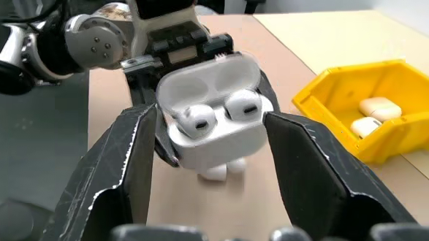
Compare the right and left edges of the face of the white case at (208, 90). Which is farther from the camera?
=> right
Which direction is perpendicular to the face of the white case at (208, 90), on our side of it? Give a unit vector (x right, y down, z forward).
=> (0.26, 0.17, -0.95)
